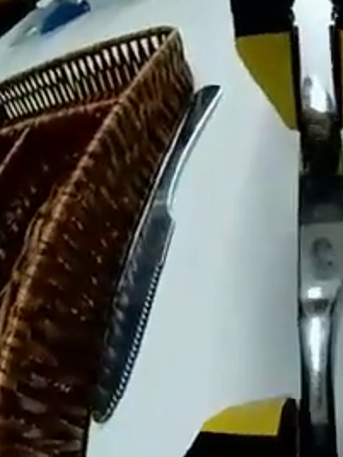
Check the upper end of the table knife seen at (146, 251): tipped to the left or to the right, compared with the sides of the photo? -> right
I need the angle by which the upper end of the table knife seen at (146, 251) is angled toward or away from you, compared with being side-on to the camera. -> away by 36 degrees
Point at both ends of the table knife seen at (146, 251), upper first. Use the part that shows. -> (210, 83) and (109, 426)
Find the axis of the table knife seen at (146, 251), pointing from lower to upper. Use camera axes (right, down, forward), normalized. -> x=0.24, y=-0.81, z=0.53
